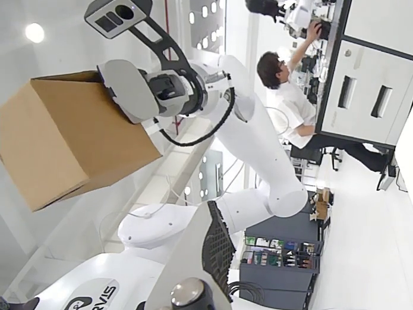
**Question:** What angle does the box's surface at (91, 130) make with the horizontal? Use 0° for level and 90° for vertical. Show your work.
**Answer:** Normal (right, down, forward): [0.75, -0.41, -0.52]
Up: [-0.96, -0.17, 0.22]
Result: 40°

